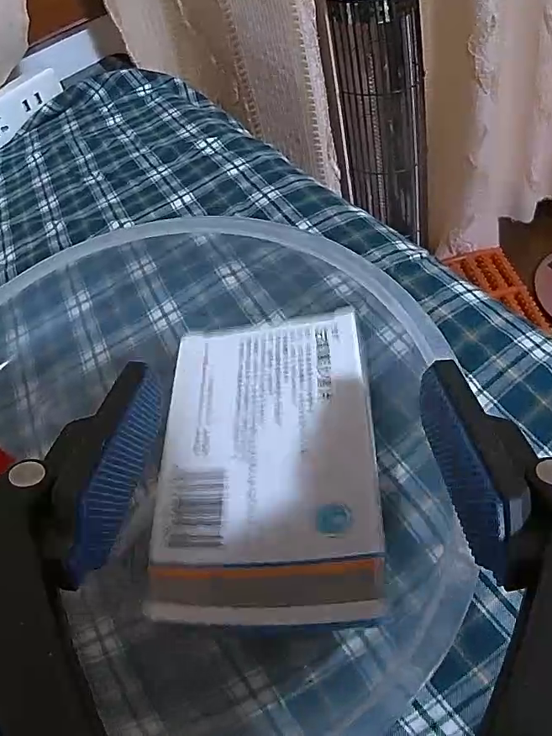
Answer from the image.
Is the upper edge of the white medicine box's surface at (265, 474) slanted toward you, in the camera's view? no
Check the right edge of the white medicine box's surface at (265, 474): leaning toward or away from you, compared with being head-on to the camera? toward
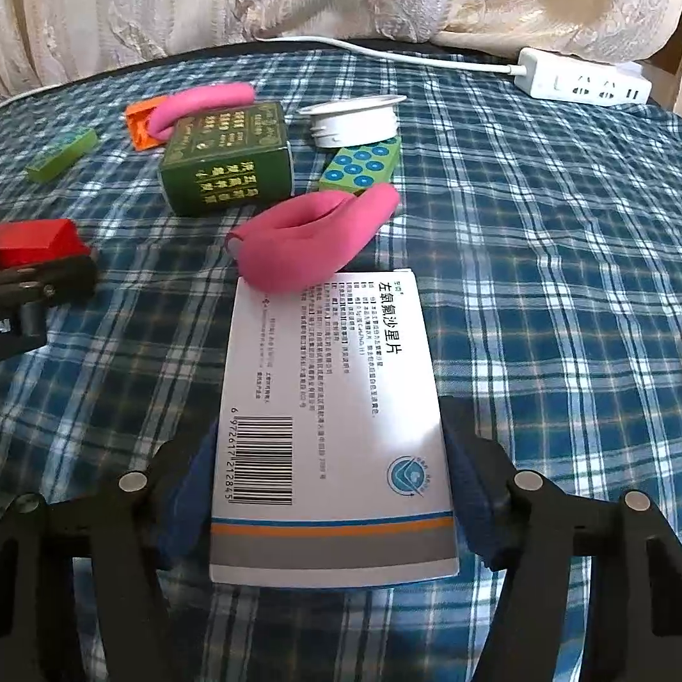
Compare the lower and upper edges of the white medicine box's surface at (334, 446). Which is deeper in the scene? upper
